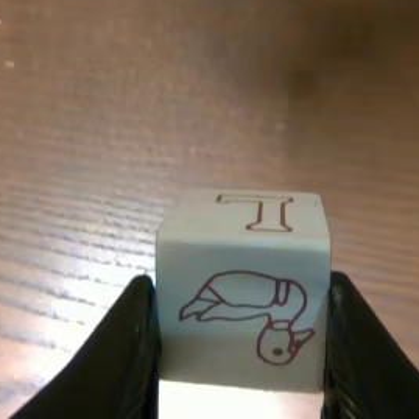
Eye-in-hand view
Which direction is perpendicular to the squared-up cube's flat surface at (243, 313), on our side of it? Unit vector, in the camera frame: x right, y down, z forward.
x=-0.16, y=0.25, z=-0.95

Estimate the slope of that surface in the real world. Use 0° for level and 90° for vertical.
6 degrees.

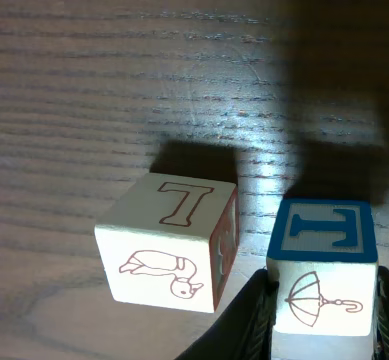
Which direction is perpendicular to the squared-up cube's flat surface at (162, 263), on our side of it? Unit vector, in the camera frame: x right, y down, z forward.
x=-0.33, y=0.39, z=-0.86

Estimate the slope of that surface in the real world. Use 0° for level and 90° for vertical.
7 degrees.

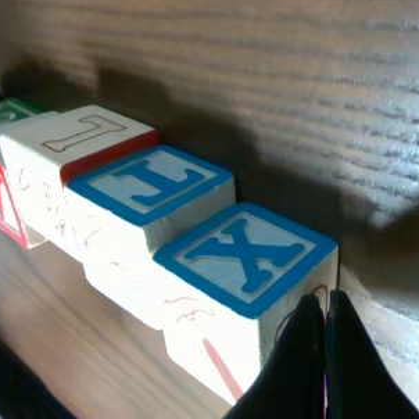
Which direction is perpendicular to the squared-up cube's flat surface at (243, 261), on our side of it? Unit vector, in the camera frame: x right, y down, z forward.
x=-0.05, y=-0.83, z=-0.56

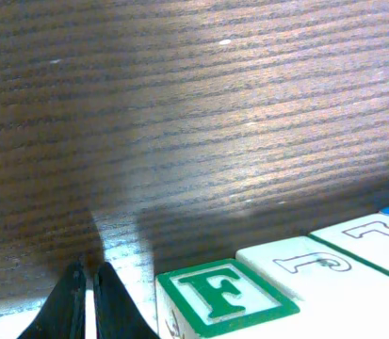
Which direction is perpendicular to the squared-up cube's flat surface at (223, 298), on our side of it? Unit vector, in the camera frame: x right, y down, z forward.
x=-0.02, y=-0.95, z=-0.31

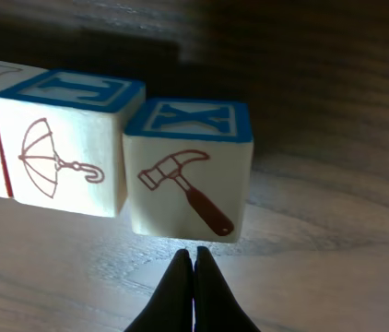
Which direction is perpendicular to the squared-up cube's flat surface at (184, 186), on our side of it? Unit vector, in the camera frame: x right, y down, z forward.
x=-0.07, y=0.46, z=-0.88

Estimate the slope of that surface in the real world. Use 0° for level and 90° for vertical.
2 degrees.

